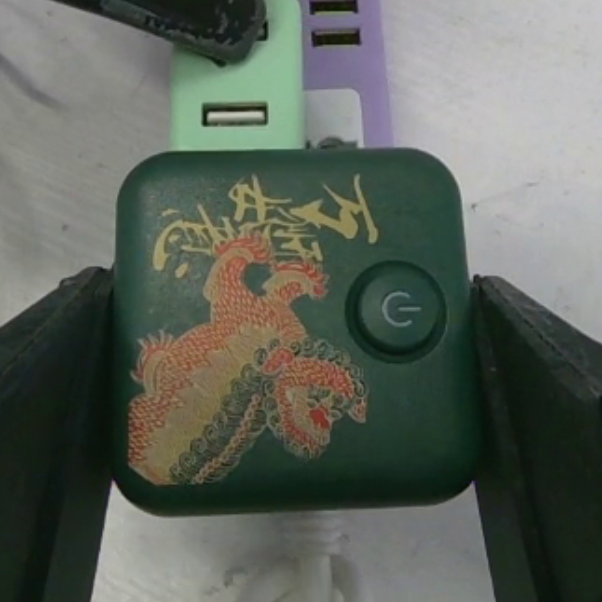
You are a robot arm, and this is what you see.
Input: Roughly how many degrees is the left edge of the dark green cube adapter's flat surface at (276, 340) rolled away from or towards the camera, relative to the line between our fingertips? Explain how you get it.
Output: Normal (right, down, forward): x=0.01, y=-0.19, z=-0.98
Line between the fingertips: x=1.00, y=0.00, z=0.00
Result: Towards by 1°
